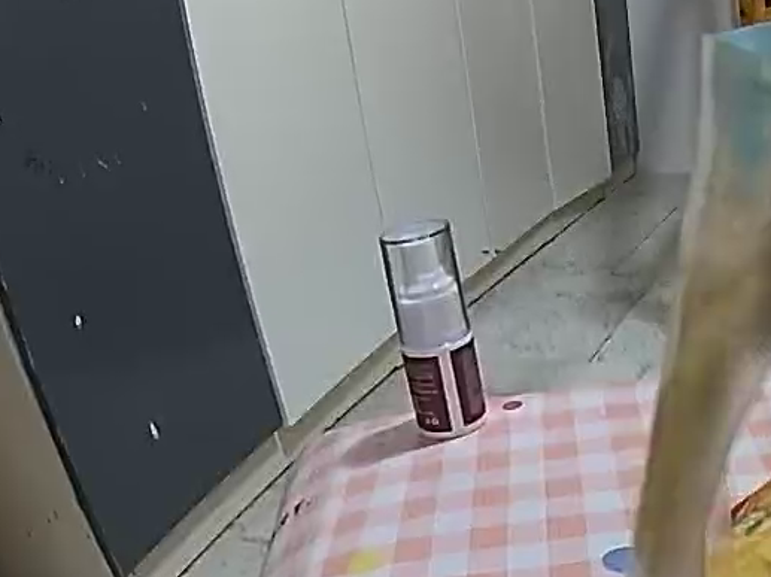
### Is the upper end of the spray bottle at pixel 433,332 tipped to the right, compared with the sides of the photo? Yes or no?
No.

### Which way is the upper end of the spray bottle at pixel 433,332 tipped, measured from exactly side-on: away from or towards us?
Towards.

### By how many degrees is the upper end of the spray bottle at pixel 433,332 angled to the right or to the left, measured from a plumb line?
2 deg right.

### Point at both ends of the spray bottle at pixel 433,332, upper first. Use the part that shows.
415,228 and 452,436

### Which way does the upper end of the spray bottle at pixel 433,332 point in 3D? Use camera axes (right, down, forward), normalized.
(-0.20, -0.97, -0.17)

